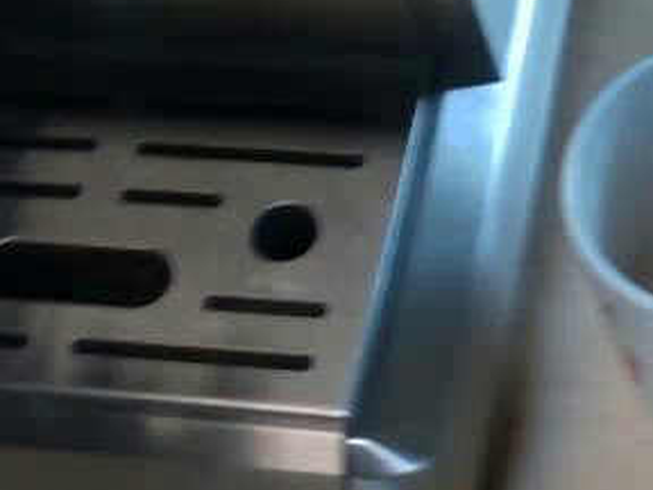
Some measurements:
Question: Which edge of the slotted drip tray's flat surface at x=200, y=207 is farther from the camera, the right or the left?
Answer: the left edge

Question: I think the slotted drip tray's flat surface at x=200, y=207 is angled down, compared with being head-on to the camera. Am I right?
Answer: nope

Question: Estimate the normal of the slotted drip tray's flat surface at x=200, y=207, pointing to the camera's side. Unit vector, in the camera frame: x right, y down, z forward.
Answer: x=-0.32, y=-0.52, z=-0.79

